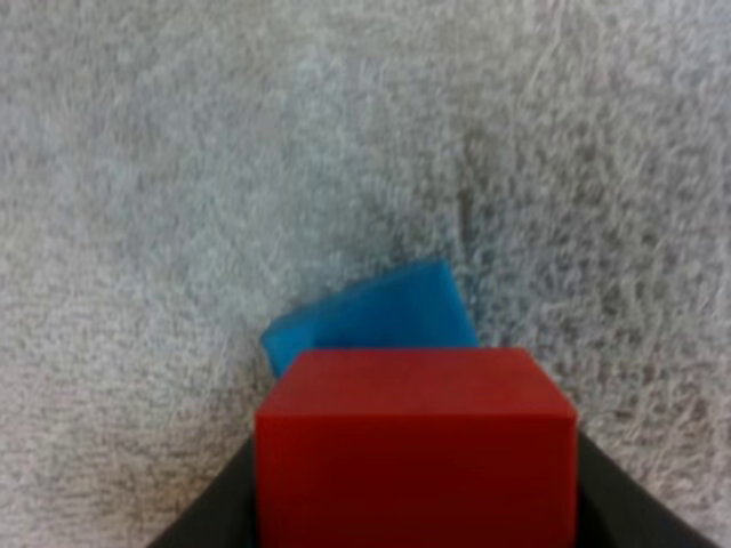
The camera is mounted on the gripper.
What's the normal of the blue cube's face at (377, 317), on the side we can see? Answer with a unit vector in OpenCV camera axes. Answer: (0.06, 0.05, -1.00)
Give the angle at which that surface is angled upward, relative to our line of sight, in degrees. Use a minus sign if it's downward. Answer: -6
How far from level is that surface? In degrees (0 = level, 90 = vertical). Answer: 1°
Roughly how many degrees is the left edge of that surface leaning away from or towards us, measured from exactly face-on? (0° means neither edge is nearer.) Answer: towards by 5°
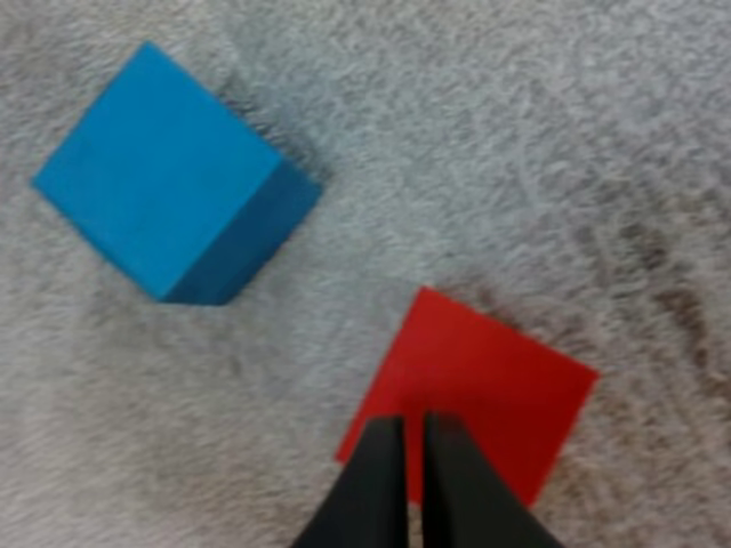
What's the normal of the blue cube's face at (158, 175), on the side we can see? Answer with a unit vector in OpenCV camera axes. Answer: (-0.14, -0.03, -0.99)
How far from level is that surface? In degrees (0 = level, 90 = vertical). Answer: 1°
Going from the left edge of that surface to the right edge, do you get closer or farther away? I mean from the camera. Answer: closer
